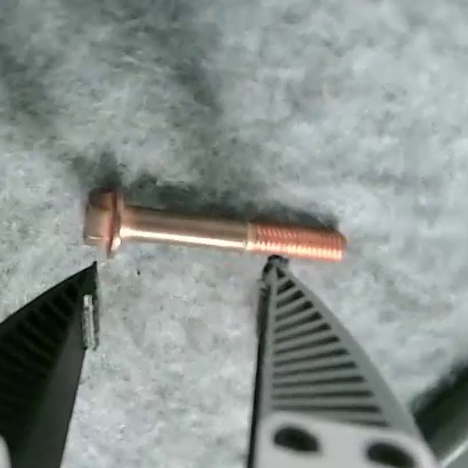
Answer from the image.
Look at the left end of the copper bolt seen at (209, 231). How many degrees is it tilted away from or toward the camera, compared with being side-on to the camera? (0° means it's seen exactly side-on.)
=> toward the camera by 13°
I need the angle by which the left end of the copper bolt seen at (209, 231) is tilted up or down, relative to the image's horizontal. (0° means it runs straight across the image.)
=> up by 6°
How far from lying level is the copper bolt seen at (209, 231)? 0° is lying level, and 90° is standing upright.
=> 0°
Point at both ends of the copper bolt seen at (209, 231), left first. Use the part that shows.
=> (84, 218) and (346, 246)
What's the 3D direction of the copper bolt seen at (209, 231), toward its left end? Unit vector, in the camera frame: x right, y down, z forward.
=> (-0.96, -0.10, -0.26)
